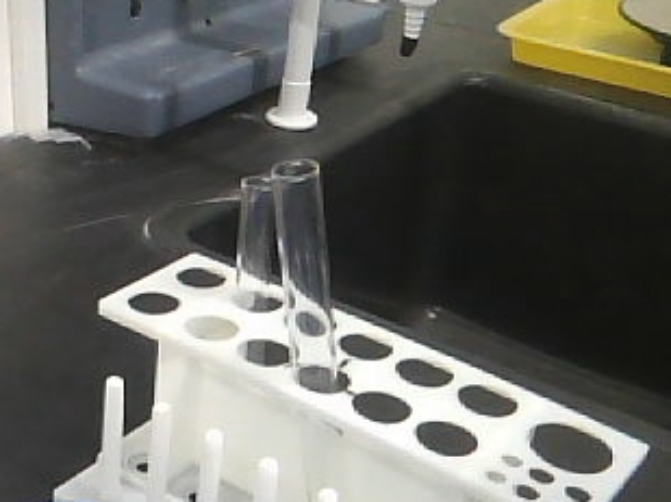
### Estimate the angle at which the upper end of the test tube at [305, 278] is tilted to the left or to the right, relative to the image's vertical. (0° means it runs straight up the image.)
To the left by 7 degrees

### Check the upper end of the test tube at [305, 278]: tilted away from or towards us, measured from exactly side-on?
Towards us

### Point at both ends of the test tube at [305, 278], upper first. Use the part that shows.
[291, 160] and [318, 393]

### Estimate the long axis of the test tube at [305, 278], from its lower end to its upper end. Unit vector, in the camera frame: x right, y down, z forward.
[-0.09, -0.86, -0.50]

